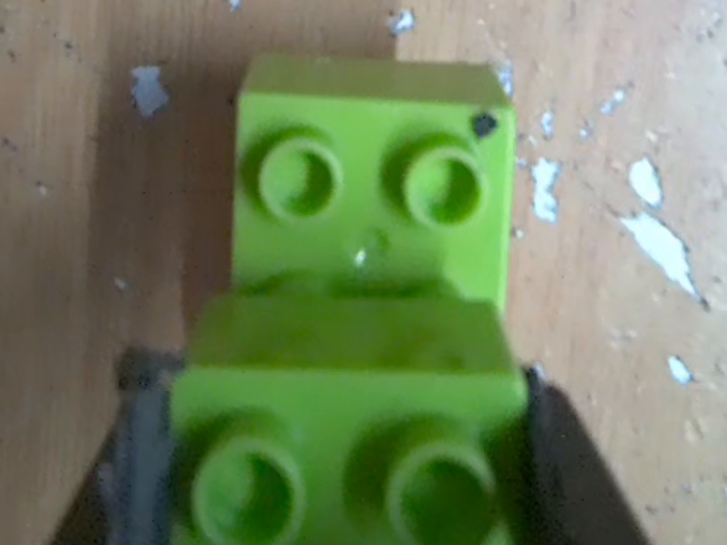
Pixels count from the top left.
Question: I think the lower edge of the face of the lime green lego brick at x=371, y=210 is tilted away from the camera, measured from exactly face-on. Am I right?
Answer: Yes

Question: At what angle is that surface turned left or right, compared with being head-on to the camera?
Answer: 5 degrees right

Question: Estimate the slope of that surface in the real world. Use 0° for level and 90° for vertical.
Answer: 4 degrees

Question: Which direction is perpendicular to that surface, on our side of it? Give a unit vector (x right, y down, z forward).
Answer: [0.07, 0.36, -0.93]

